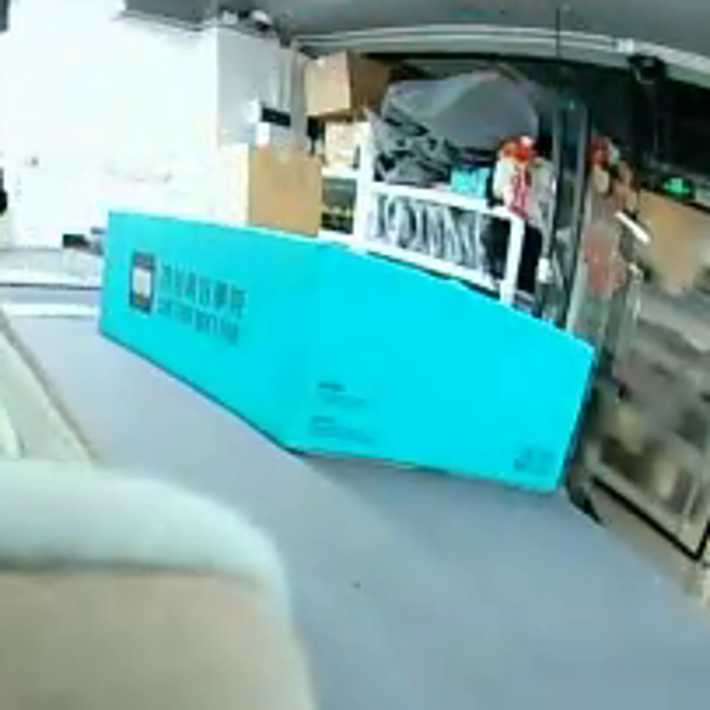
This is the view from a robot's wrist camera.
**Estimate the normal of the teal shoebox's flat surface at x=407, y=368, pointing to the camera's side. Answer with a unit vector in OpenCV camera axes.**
(0.58, 0.26, -0.77)

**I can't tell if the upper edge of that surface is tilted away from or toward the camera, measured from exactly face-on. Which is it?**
Toward the camera

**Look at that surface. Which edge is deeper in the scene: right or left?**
The right edge

